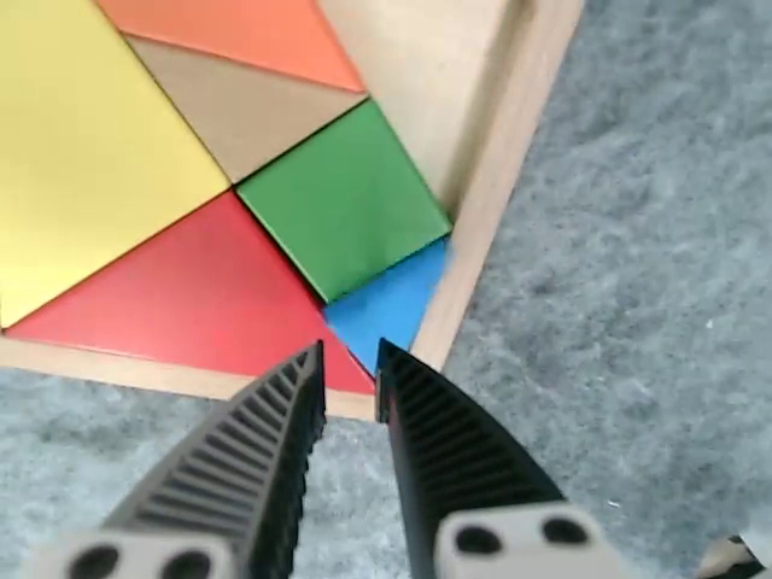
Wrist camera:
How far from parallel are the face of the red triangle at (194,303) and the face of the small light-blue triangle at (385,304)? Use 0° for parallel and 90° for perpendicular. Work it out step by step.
Normal (right, down, forward): x=0.04, y=0.49, z=-0.87
Other normal: x=0.11, y=0.46, z=-0.88
Result: 4 deg
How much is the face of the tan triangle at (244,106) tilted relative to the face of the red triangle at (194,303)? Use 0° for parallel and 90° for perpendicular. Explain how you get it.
Normal (right, down, forward): x=0.07, y=0.43, z=-0.90
Other normal: x=0.04, y=0.49, z=-0.87
Result: 4 deg
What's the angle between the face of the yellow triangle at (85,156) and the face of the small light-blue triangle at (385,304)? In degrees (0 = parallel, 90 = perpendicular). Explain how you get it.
Normal (right, down, forward): x=0.04, y=0.48, z=-0.88
Other normal: x=0.11, y=0.46, z=-0.88
Result: 4 deg
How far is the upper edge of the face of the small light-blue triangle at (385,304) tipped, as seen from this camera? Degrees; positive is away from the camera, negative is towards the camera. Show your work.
Normal (right, down, forward): x=0.11, y=0.46, z=-0.88
Result: -29
